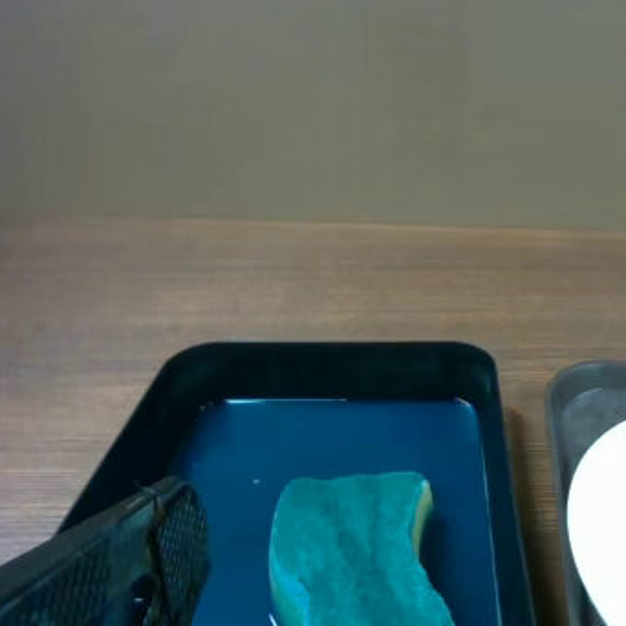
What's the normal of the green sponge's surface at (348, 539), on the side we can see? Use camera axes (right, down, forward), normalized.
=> x=-0.10, y=-0.85, z=-0.51
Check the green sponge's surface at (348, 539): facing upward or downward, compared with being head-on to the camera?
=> up
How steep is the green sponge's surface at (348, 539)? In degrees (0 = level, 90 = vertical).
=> 1 deg
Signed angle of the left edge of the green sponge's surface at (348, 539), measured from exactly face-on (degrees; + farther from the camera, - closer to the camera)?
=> 7
